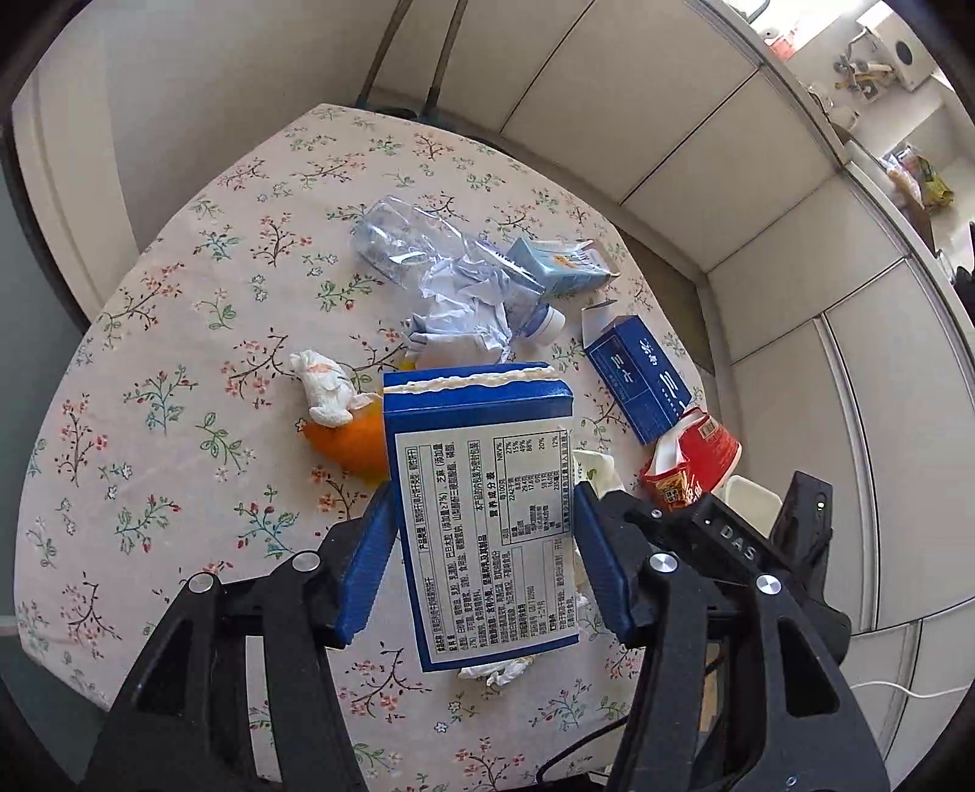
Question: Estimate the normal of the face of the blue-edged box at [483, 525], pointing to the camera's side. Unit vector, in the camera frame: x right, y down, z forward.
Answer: x=0.25, y=-0.01, z=-0.97

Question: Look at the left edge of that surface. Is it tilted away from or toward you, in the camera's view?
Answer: toward me

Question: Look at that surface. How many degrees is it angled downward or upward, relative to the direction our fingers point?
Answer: 16° upward

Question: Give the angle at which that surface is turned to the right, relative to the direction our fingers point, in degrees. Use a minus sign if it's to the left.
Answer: 14

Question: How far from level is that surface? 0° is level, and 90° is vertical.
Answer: 25°

